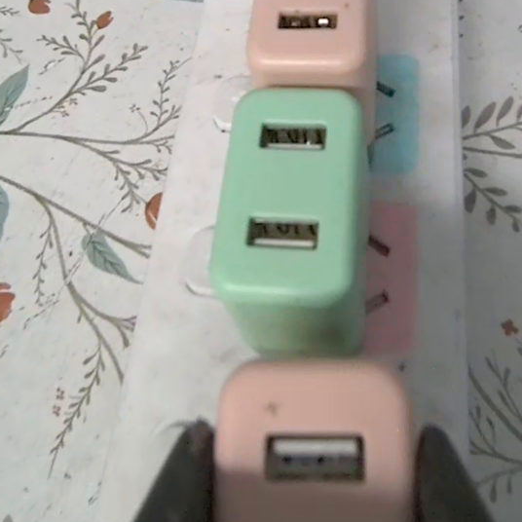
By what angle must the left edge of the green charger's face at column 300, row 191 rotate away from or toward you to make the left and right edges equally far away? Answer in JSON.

{"turn": "toward", "degrees": 8}

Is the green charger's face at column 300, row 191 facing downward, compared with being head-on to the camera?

no

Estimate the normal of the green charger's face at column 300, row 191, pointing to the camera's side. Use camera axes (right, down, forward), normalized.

[-0.17, -0.31, -0.93]

